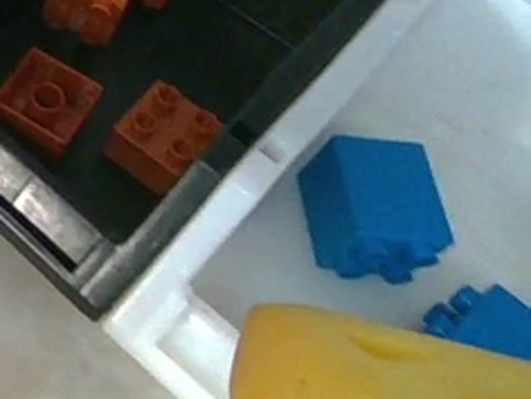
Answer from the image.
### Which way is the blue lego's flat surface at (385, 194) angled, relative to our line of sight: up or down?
up

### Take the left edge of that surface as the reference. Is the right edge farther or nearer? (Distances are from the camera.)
farther

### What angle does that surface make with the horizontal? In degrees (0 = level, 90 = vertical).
1°

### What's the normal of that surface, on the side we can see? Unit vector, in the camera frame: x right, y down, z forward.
x=0.36, y=-0.45, z=-0.82

